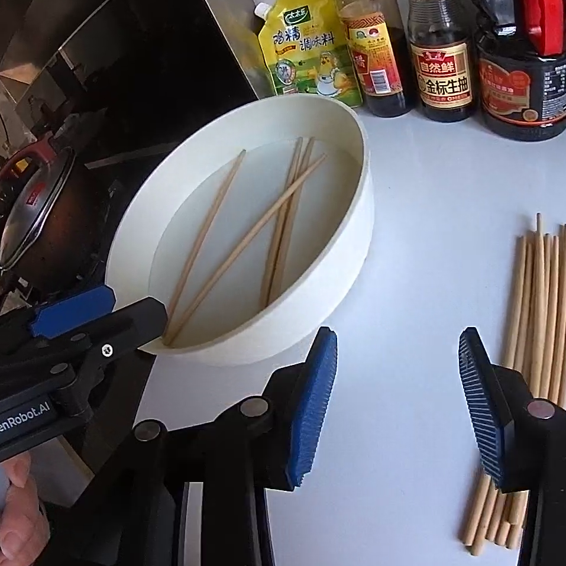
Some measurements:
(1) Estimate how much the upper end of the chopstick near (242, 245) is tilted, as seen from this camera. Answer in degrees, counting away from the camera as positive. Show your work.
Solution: Ends: upper (324, 154); lower (167, 341)
Axis, lower to upper (right, down, forward): [0.64, -0.77, 0.00]
Result: 0
